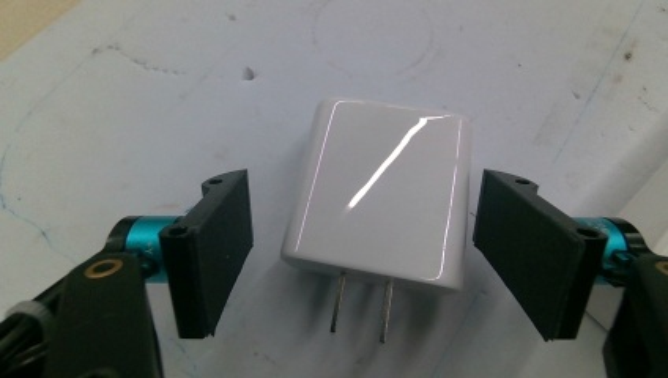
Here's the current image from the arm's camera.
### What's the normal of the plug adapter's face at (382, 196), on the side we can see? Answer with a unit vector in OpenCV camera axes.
x=-0.04, y=-0.37, z=-0.93

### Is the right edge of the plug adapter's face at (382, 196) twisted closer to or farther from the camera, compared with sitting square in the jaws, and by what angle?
Closer by 2 degrees

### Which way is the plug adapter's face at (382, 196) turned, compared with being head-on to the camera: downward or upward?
Up

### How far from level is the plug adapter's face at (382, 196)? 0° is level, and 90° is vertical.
1 degree

